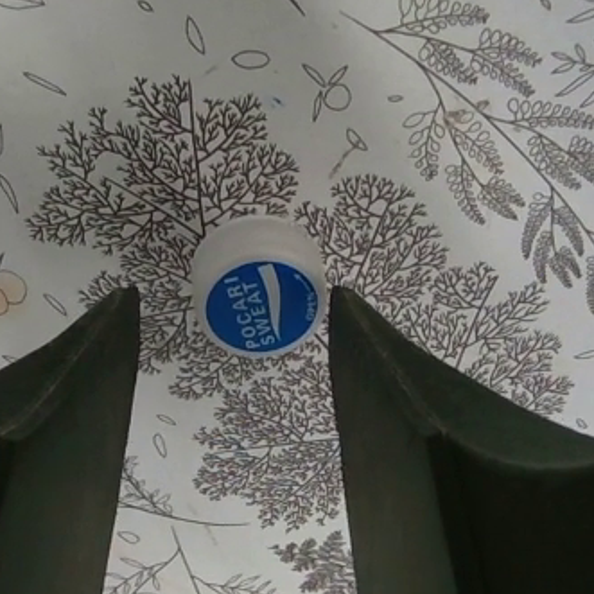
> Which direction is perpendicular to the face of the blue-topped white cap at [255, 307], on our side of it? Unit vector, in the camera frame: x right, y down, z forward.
(0.12, 0.55, -0.82)
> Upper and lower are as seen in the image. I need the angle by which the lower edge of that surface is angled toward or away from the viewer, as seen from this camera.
Away by 35 deg.
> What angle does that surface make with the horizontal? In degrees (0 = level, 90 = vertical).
2 deg.
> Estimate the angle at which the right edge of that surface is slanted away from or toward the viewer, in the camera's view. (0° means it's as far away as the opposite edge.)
Away by 5 deg.
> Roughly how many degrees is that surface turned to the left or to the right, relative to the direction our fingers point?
Right by 4 deg.
